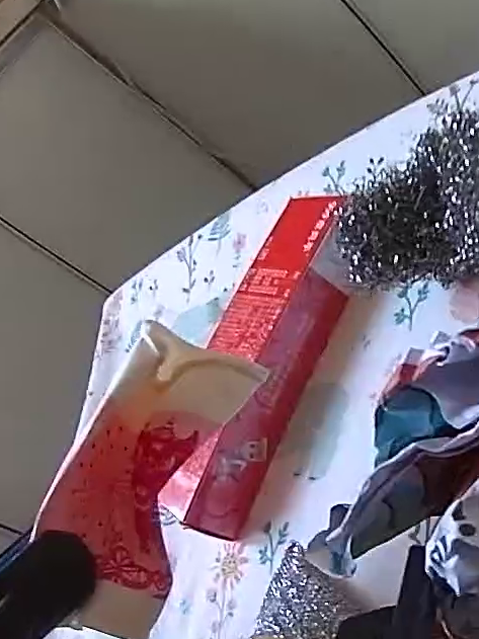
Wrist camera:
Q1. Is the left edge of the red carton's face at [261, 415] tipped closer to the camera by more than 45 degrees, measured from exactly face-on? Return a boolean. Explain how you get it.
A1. Normal (right, down, forward): x=0.44, y=0.05, z=-0.90
Result: False

